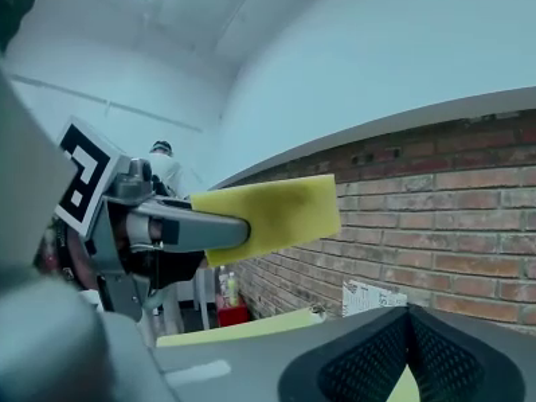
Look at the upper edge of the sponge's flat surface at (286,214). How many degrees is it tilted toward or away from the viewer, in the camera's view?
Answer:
5 deg toward
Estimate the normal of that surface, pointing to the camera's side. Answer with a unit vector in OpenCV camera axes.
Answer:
(0.05, 0.02, -1.00)
